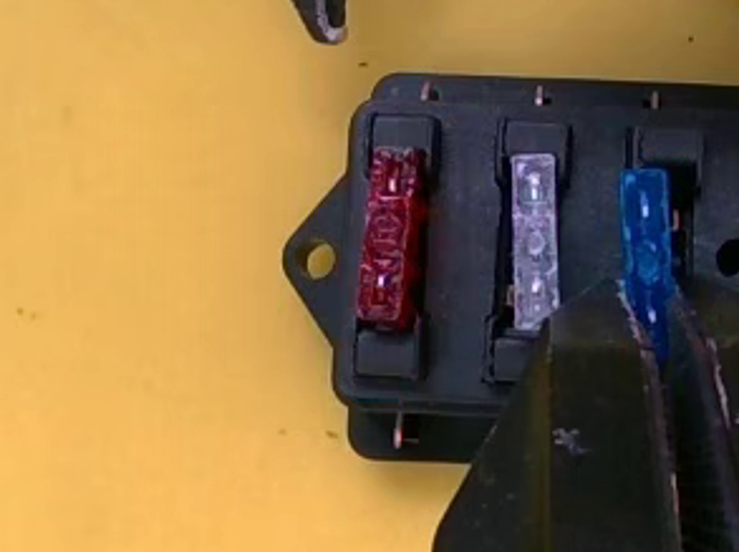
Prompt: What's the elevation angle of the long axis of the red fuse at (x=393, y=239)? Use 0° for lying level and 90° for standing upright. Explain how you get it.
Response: Ends: upper (x=403, y=148); lower (x=383, y=331)
Axis, lower to upper (right, down, forward): x=0.11, y=-0.99, z=0.09
Up: x=-0.18, y=-0.12, z=-0.98
Result: 1 degree

